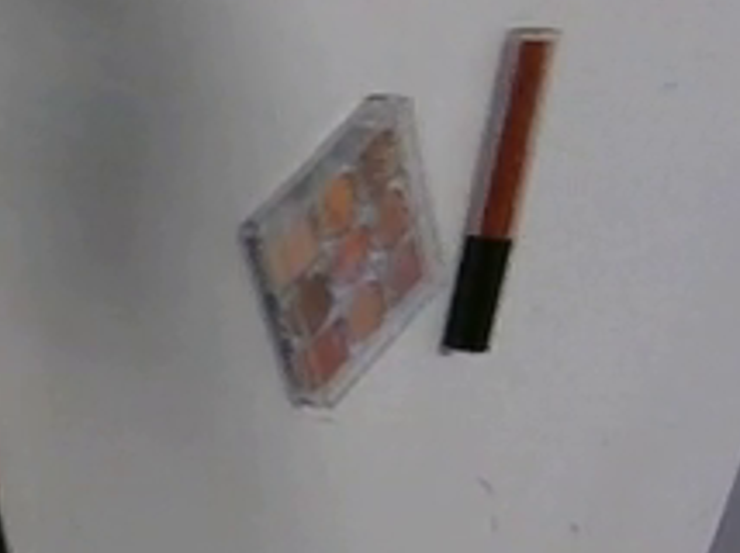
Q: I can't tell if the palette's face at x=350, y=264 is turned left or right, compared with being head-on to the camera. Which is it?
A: Right.
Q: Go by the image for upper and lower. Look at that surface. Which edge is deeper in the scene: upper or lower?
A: The lower edge.
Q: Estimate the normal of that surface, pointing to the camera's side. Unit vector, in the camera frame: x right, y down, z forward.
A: x=0.83, y=0.12, z=-0.55
